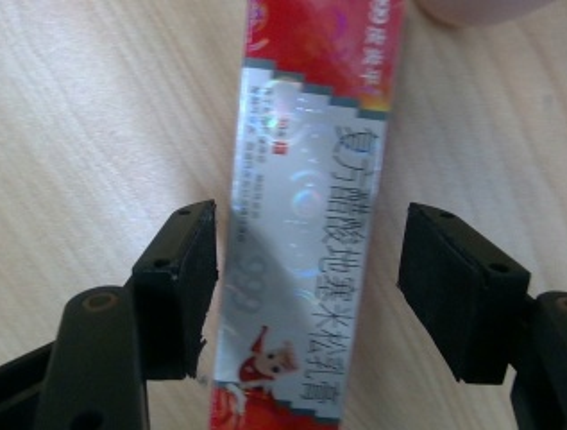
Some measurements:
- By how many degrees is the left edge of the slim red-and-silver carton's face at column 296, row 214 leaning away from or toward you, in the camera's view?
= 6° toward.
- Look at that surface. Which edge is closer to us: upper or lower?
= Upper.
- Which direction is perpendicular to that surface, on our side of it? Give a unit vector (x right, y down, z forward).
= (0.07, 0.18, -0.98)
